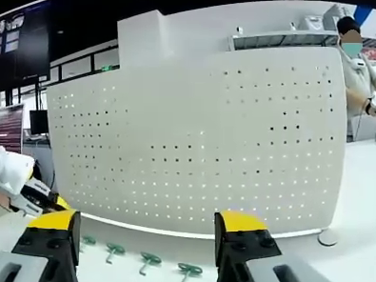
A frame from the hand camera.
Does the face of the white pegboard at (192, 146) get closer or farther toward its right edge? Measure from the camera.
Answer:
Closer.
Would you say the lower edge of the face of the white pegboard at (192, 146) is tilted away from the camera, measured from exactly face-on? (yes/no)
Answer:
Yes.
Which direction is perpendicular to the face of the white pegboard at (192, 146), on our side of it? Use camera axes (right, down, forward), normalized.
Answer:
x=-0.22, y=0.17, z=-0.96
